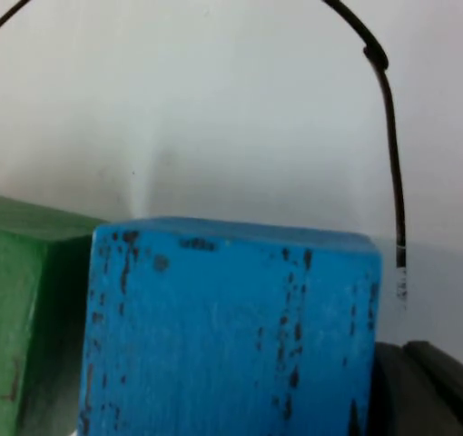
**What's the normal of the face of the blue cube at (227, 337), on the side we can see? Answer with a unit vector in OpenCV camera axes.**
[-0.12, -0.03, -0.99]

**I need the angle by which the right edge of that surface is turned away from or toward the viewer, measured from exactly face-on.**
8 degrees toward the viewer.

